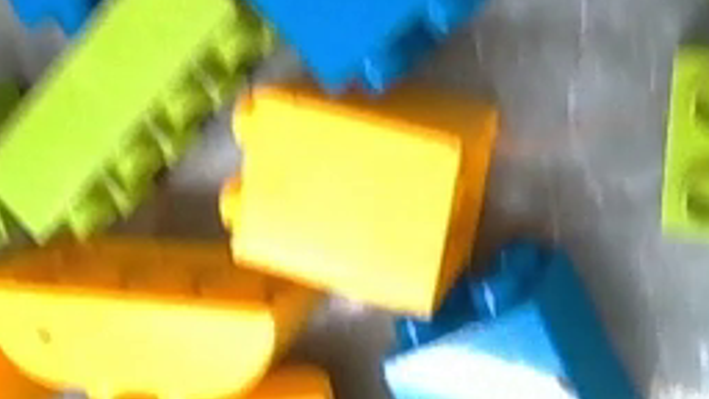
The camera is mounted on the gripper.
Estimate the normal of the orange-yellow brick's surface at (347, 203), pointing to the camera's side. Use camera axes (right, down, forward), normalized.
(-0.32, 0.26, -0.91)
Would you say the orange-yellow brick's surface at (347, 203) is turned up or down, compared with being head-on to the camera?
Down
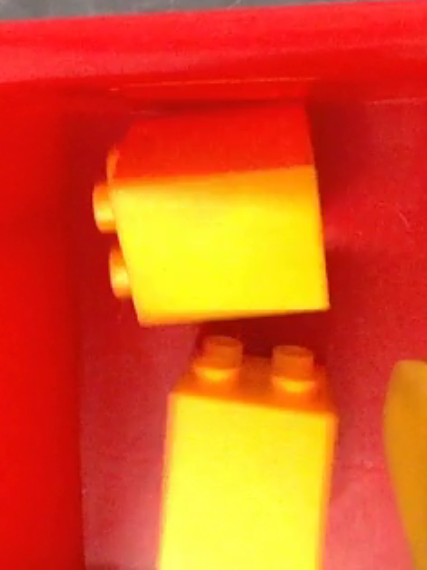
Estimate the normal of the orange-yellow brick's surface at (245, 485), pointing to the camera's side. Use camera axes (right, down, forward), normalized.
(-0.11, 0.22, -0.97)
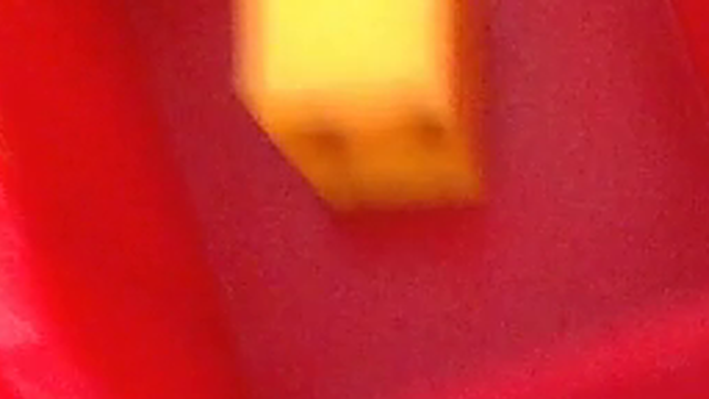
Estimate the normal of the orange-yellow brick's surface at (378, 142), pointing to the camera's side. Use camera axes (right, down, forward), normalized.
(0.00, 0.90, -0.44)
